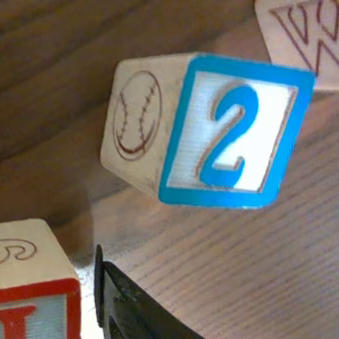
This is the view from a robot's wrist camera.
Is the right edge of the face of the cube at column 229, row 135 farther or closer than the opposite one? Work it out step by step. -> Normal (right, down, forward): (0.55, 0.26, -0.80)
Result: farther
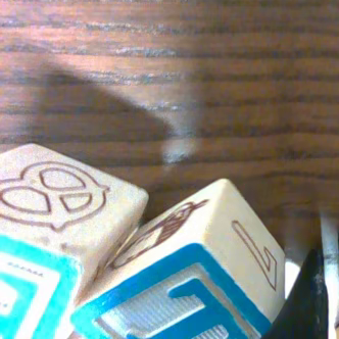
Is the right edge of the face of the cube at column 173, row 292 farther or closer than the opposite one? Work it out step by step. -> Normal (right, down, forward): (-0.24, 0.21, -0.95)
Result: closer
